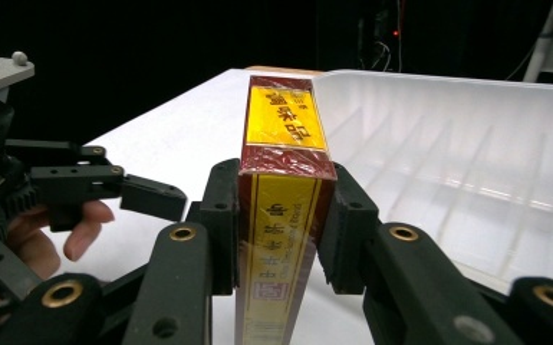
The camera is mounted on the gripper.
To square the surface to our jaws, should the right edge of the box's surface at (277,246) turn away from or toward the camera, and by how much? turn it away from the camera by 1 degree
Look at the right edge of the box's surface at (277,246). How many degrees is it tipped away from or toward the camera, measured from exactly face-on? away by 5 degrees
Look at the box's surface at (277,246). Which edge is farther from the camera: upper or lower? lower
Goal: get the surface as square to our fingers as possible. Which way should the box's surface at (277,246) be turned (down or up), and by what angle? turn it up by 15 degrees
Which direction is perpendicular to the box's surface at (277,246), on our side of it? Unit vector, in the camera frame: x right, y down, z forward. [0.07, 0.53, -0.85]
